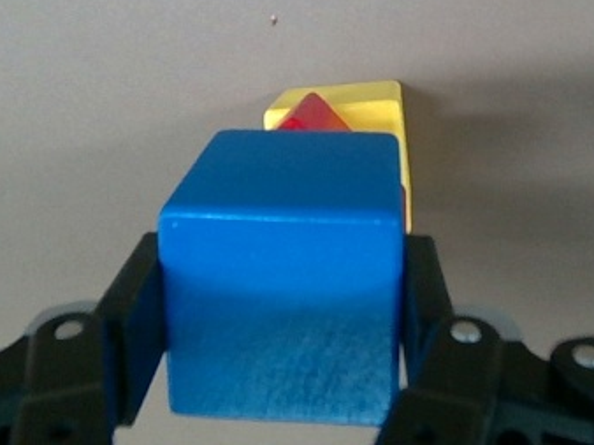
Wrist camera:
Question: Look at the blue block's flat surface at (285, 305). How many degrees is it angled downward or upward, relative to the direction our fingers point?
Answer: down by 1 deg

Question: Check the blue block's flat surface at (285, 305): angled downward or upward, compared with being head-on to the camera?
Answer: down

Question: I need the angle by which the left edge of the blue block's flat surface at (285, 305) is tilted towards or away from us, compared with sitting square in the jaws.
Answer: away by 4 deg

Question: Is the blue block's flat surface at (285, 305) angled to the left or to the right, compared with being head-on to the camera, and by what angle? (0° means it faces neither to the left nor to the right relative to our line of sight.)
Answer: left by 9 deg

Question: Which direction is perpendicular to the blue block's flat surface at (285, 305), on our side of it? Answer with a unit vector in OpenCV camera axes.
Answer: [-0.12, 0.41, -0.90]

